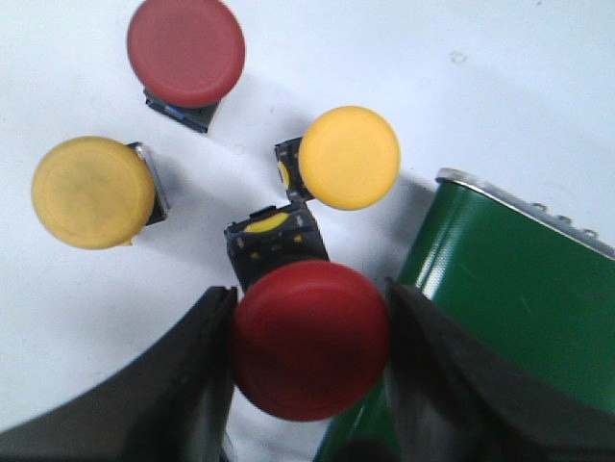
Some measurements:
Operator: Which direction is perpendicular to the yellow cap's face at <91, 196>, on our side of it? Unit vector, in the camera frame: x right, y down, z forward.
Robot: (0.20, 0.14, -0.97)
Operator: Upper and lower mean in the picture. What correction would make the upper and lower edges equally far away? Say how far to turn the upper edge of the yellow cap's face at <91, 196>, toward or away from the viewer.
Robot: Turn it 4 degrees away from the viewer
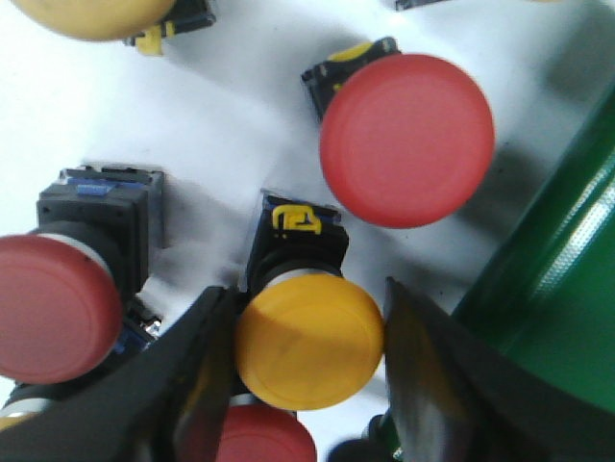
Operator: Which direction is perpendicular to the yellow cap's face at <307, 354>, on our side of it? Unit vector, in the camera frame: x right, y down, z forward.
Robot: (0.11, 0.24, -0.96)
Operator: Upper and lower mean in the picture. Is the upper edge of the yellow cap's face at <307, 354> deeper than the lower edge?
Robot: No
